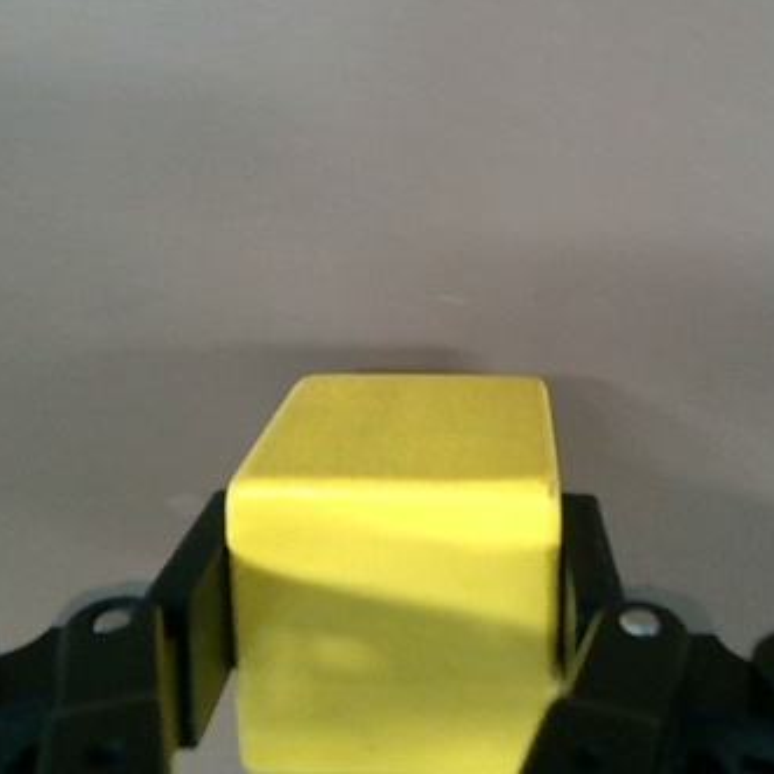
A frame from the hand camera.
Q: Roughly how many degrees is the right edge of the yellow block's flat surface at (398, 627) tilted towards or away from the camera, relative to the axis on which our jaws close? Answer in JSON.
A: {"direction": "towards", "degrees": 2}
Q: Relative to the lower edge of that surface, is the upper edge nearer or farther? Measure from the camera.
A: nearer
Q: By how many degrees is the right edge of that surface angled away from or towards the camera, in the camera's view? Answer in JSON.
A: {"direction": "towards", "degrees": 6}
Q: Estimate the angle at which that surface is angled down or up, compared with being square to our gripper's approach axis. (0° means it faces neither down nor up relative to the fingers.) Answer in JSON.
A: {"direction": "none", "degrees": 0}
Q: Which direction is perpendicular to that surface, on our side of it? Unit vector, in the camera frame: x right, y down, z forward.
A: x=-0.10, y=0.30, z=-0.95
